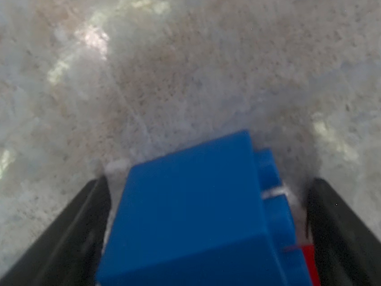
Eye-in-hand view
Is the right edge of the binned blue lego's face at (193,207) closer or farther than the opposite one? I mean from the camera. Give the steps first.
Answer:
Normal (right, down, forward): (-0.35, -0.75, -0.56)
Result: Closer.
